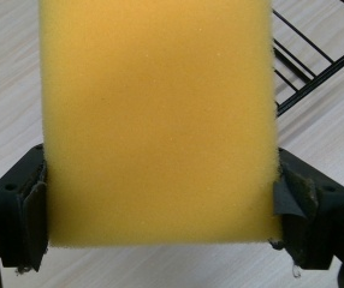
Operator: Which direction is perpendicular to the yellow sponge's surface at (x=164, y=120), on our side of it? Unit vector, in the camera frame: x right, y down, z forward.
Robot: [0.12, -0.03, -0.99]
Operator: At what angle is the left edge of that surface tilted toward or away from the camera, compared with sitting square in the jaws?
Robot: 2 degrees away
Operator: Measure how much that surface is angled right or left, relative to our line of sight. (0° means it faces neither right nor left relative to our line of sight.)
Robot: 5 degrees right
